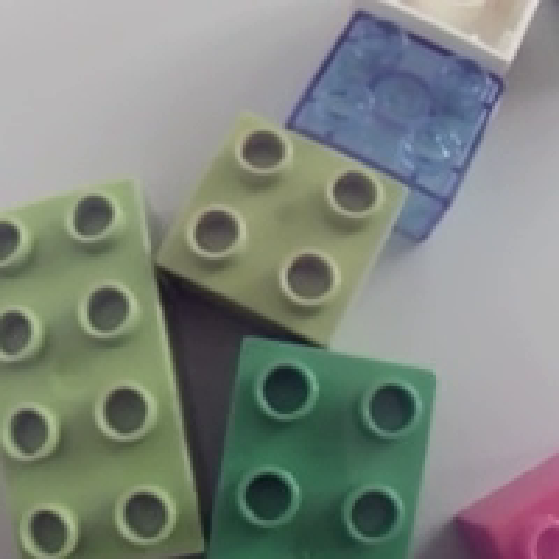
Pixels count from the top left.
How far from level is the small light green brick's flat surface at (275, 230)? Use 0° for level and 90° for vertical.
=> 2°.
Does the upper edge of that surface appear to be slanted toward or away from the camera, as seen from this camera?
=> Away from the camera.
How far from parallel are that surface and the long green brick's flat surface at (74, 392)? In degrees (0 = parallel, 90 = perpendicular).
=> 3°.
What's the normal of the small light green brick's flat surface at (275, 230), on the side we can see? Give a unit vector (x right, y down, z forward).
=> [-0.01, -0.24, -0.97]
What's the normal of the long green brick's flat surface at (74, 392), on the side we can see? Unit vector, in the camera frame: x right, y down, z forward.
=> [0.02, -0.27, -0.96]
